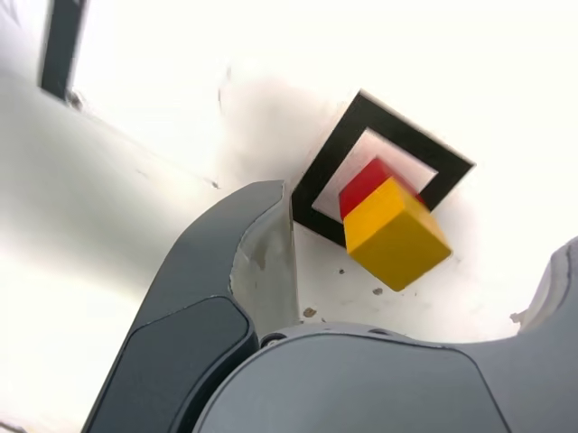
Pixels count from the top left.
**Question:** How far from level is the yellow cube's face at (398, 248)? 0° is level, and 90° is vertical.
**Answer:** 3°.

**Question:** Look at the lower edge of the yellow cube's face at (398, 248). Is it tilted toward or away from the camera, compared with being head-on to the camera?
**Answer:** Away from the camera.

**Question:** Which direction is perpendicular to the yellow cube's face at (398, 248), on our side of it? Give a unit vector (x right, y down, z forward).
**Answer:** (-0.10, 0.45, -0.89)

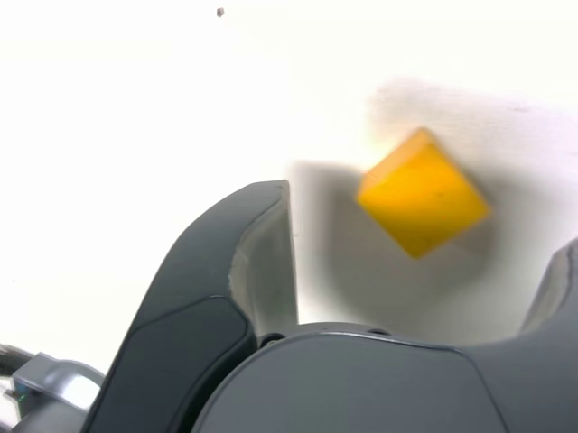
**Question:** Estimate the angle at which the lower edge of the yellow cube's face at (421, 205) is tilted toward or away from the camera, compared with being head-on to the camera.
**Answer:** Away from the camera by 17°.

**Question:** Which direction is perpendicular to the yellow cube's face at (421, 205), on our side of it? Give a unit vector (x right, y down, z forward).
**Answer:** (-0.24, 0.32, -0.91)

